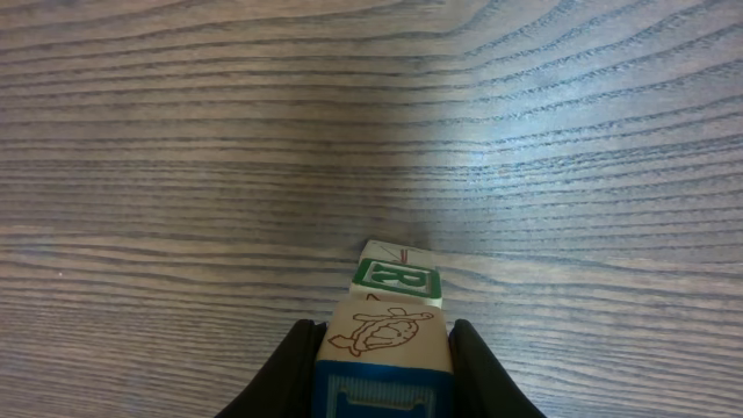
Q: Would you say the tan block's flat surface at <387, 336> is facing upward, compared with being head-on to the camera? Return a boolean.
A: true
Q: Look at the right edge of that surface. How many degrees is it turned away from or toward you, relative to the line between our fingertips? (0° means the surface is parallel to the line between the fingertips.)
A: 1° away
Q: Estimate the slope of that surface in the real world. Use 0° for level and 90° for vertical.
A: 83°
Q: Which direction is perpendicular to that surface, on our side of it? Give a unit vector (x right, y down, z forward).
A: (0.03, -0.96, -0.29)
